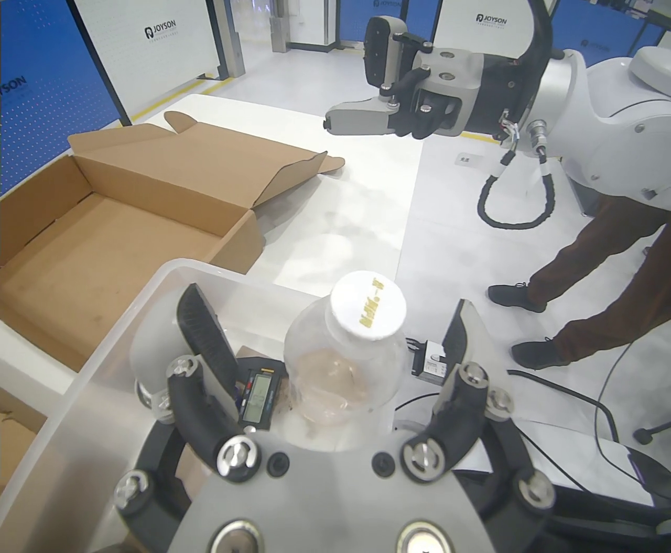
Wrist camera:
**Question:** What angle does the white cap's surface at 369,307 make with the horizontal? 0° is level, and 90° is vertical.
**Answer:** 1°

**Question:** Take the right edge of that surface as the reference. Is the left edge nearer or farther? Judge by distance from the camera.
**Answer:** nearer

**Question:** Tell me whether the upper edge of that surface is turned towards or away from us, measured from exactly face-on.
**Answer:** away

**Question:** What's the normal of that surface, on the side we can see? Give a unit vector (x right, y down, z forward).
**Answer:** (0.09, -0.58, -0.81)

